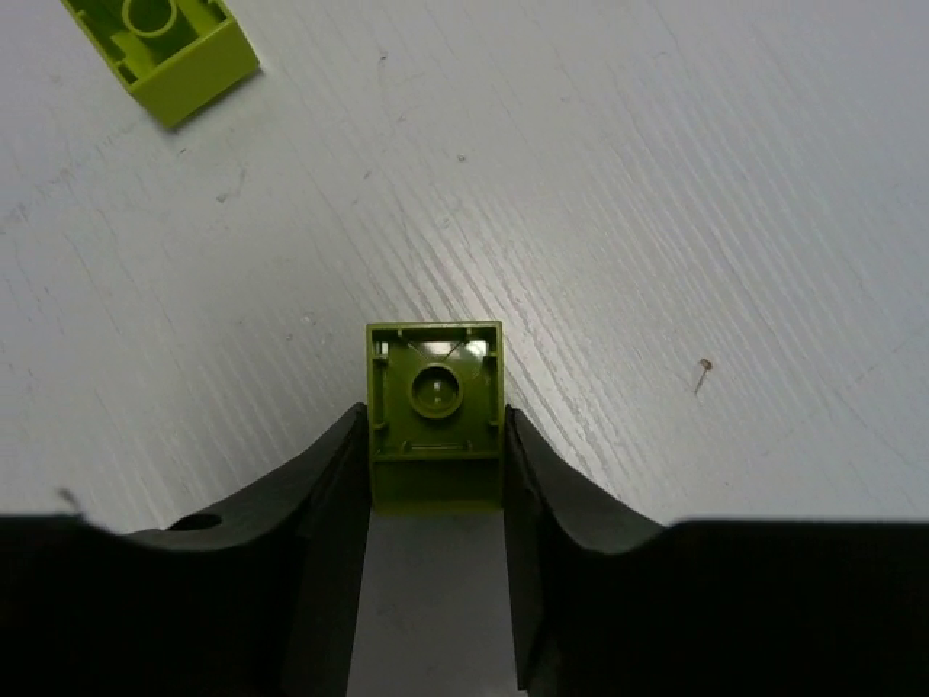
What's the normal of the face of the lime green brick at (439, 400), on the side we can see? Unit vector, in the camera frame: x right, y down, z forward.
(0.02, -0.11, -0.99)
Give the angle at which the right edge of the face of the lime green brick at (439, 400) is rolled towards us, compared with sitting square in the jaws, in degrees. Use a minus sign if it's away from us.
-1
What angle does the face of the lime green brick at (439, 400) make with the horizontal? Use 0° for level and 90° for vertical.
1°.
